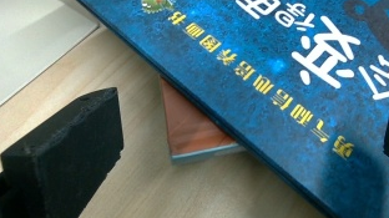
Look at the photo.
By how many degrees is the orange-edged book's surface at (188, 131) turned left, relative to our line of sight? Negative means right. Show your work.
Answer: Normal (right, down, forward): x=0.03, y=-0.40, z=-0.92
Result: -1
